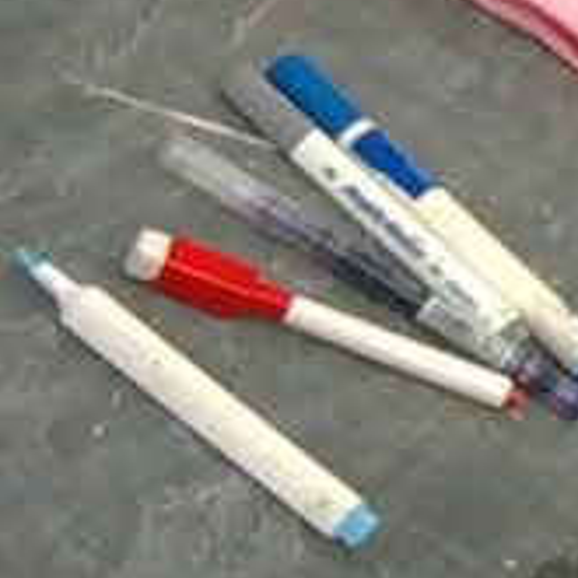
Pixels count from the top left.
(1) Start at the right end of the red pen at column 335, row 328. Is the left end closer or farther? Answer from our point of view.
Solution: Closer.
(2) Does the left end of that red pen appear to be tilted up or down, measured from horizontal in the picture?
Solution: Up.
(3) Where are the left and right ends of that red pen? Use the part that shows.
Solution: column 131, row 248 and column 520, row 400
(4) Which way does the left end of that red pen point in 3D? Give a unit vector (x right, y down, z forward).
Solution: (-0.90, -0.38, -0.20)
